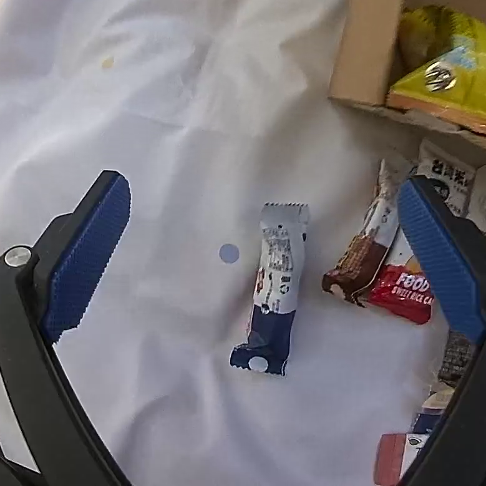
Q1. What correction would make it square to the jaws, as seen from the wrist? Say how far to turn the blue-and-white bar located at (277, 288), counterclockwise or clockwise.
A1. turn it counterclockwise by 10 deg

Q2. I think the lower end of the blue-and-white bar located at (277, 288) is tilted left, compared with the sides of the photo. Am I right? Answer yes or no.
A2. yes

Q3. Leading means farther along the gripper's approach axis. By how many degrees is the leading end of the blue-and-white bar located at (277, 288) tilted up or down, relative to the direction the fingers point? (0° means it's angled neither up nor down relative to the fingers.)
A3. up by 53 deg

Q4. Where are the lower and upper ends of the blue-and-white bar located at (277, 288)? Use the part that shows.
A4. (262, 373) and (289, 202)

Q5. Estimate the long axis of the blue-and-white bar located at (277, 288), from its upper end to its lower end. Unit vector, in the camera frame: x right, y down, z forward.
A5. [-0.15, 0.99, 0.07]

